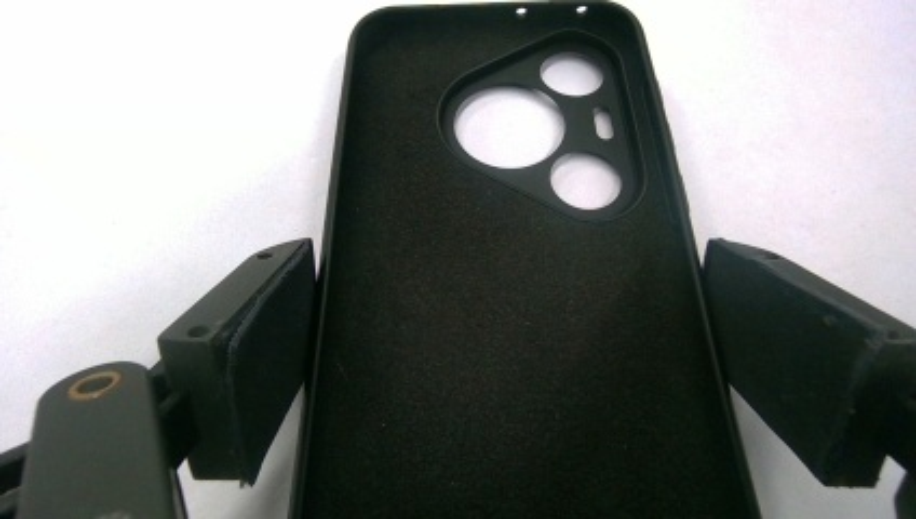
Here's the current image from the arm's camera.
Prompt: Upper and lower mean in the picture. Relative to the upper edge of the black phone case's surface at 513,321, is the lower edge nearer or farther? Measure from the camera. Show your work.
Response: Normal (right, down, forward): [-0.02, -0.44, -0.90]
Result: Nearer

